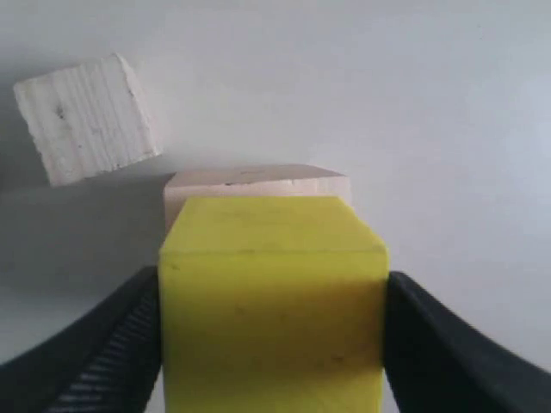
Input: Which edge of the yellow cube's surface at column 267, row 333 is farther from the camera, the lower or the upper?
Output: lower
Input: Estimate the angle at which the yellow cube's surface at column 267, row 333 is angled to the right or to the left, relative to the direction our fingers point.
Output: 5° right
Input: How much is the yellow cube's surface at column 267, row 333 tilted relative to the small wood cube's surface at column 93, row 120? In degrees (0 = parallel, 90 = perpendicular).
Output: 4°
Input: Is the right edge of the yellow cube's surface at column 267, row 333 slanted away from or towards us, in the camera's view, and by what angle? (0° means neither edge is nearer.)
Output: 4° away
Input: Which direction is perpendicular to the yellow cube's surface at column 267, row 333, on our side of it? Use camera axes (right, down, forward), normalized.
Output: (0.08, 0.20, -0.98)
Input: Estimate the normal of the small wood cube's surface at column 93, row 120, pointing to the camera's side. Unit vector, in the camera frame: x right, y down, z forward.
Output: (0.14, 0.15, -0.98)
